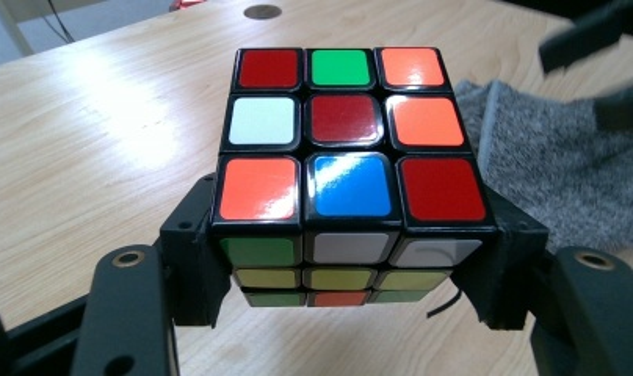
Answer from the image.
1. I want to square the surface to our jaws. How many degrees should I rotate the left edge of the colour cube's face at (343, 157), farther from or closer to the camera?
0°.
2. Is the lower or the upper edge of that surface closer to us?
The lower edge.
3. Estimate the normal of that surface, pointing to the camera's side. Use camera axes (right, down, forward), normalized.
[0.05, -0.47, -0.88]
